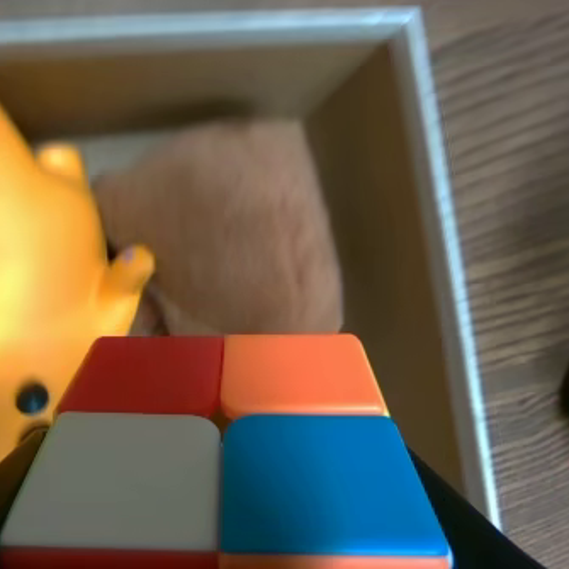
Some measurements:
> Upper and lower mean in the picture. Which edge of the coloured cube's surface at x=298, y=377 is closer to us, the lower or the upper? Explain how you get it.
Normal (right, down, forward): x=0.08, y=-0.90, z=-0.43
Result: the lower edge
